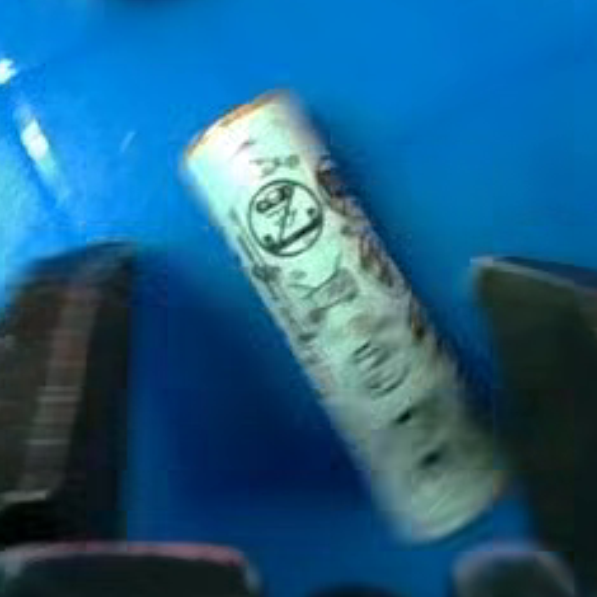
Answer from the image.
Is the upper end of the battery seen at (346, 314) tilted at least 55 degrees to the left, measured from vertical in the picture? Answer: no
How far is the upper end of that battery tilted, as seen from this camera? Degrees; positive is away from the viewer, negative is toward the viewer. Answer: -13
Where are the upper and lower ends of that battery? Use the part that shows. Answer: (227, 114) and (469, 523)
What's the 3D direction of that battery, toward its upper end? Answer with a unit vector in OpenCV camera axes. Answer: (-0.50, -0.85, -0.18)
